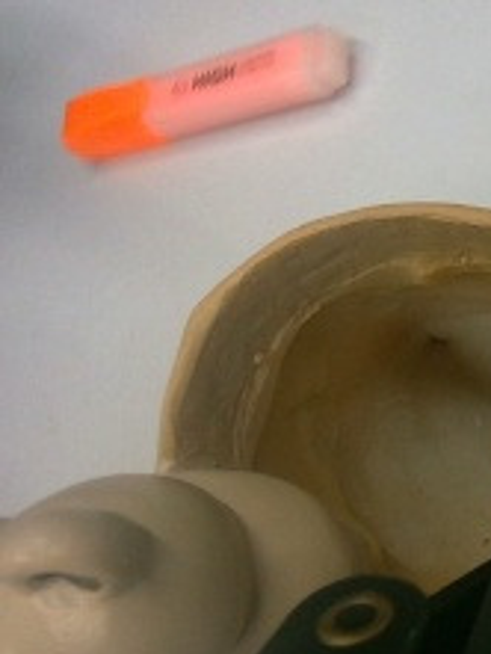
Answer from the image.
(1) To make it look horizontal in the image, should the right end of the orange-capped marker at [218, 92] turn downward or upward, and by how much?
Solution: turn it 16° down
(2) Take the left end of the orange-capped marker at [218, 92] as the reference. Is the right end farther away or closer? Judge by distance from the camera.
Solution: closer
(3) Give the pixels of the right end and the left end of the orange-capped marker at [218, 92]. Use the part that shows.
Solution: [352, 53] and [60, 136]
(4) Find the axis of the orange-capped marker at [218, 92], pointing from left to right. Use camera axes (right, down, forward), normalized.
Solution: [0.71, -0.16, -0.69]
